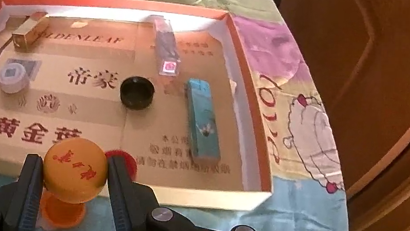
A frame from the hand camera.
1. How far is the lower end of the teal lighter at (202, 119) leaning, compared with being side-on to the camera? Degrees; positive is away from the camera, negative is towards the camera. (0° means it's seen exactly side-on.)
-36
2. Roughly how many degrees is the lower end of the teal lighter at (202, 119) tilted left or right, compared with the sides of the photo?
Right by 6 degrees.
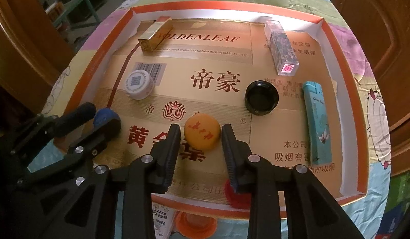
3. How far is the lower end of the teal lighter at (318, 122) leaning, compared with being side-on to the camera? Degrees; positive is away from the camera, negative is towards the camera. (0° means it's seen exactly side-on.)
-16
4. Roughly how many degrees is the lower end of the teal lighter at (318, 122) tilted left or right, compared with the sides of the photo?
Right by 7 degrees.
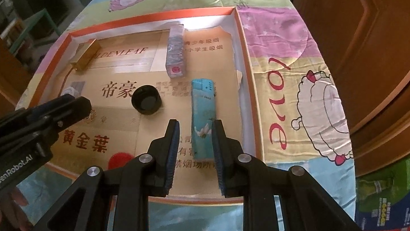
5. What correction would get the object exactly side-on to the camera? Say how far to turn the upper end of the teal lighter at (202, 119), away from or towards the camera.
Turn it towards the camera by 23 degrees.
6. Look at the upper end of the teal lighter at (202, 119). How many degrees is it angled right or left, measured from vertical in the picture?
0 degrees.
